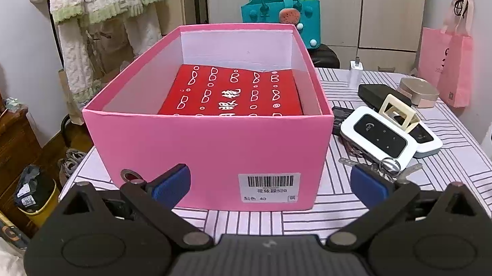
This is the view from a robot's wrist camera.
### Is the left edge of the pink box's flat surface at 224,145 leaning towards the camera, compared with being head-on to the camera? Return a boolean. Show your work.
Normal (right, down, forward): [-0.09, 0.63, -0.77]
Result: false

